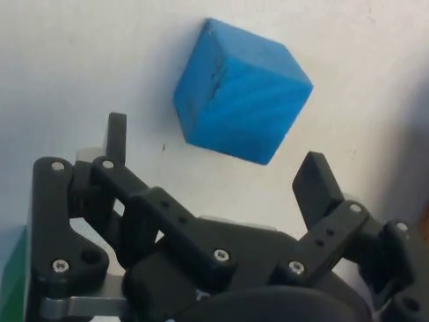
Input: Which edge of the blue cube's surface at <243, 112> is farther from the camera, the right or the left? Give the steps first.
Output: Normal (right, down, forward): (0.18, 0.56, -0.81)
Result: Right
